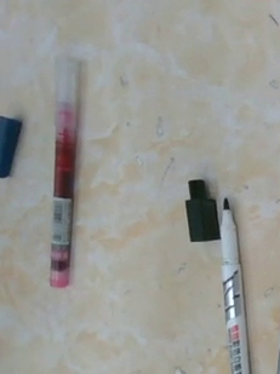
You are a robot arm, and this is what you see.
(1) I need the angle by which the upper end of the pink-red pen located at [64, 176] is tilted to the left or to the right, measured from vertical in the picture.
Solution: 2° to the right.
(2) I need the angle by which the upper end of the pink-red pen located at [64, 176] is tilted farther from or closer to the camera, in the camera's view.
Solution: 2° closer to the camera.
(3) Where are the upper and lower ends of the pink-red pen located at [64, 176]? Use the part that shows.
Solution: [69, 58] and [59, 287]
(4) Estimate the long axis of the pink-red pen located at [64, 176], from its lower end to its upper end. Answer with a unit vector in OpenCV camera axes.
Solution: (0.11, -0.99, -0.04)
